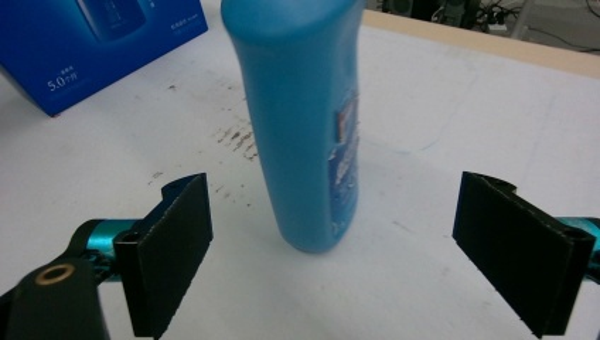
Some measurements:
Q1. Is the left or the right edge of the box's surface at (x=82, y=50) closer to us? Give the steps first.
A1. Normal (right, down, forward): [0.78, 0.44, -0.45]
Result: the left edge

